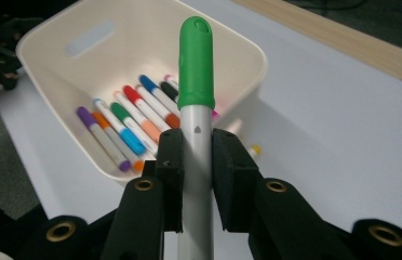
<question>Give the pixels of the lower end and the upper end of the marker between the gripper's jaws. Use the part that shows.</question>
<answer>(197, 259) and (196, 16)</answer>
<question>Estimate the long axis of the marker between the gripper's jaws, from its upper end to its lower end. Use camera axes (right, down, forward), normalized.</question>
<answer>[0.01, 0.97, -0.24]</answer>
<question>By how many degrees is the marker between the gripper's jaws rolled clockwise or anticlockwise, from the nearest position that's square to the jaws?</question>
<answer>clockwise by 1 degree</answer>
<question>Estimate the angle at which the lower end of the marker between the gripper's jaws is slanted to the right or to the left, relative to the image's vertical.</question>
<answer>0 degrees</answer>
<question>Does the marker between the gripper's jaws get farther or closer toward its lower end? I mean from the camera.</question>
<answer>closer</answer>
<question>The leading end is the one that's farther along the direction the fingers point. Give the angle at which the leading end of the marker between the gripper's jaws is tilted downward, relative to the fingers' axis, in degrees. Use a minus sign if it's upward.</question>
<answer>-58</answer>
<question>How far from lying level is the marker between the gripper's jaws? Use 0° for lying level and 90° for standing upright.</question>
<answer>15 degrees</answer>
